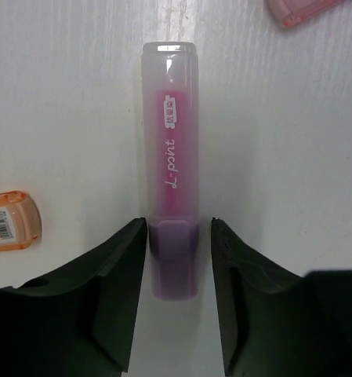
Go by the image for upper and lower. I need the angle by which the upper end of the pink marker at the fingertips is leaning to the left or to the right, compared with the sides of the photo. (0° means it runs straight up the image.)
2° left
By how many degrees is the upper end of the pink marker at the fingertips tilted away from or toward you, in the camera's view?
13° toward
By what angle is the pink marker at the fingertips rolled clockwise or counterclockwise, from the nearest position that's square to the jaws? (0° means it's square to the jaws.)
1° CCW
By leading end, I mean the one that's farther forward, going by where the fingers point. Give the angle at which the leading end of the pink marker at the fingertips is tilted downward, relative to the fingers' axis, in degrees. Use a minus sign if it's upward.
-54
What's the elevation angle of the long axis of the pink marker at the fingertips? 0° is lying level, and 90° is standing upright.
2°
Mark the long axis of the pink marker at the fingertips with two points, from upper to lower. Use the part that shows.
<167, 42> and <176, 300>
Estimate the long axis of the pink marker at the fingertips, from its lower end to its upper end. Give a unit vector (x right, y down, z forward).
(-0.03, -0.97, -0.23)
